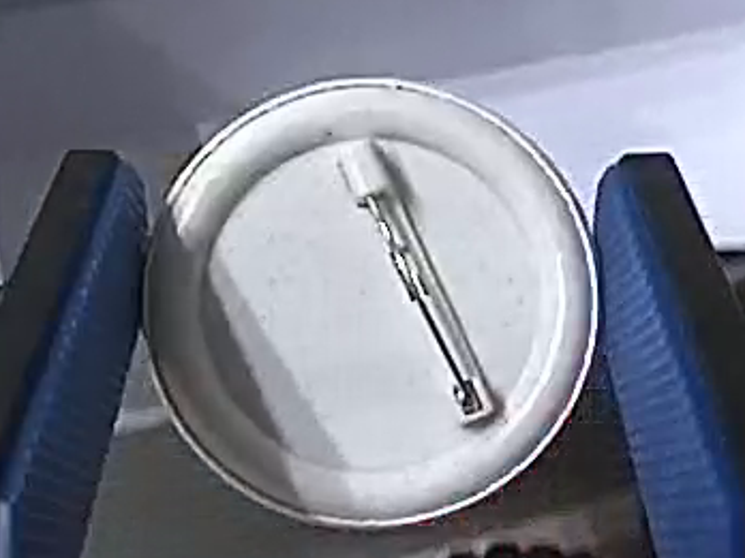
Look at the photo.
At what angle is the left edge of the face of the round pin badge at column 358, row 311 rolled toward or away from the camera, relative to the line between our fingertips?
2° toward
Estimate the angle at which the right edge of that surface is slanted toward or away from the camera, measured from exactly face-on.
3° away
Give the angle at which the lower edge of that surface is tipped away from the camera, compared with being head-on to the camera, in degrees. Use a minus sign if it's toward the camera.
-5
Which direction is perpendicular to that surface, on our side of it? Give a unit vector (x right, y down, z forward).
(0.05, -0.11, -0.99)
